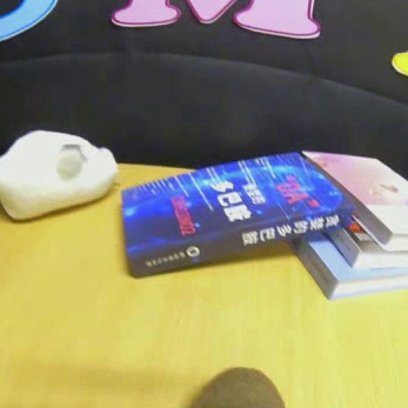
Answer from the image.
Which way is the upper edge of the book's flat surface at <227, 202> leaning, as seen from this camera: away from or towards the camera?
Away
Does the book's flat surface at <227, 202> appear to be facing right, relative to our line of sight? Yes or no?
No
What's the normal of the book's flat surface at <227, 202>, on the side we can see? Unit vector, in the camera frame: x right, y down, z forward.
(-0.18, -0.82, -0.54)
